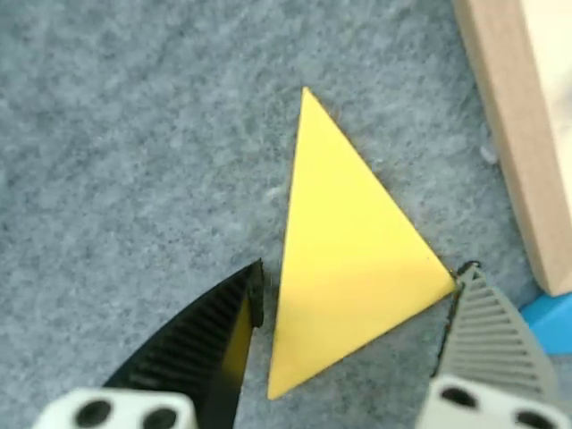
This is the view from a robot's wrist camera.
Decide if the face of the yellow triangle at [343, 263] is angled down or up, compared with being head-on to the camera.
Down.
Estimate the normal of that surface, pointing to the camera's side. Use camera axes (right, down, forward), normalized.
x=-0.05, y=0.38, z=-0.92
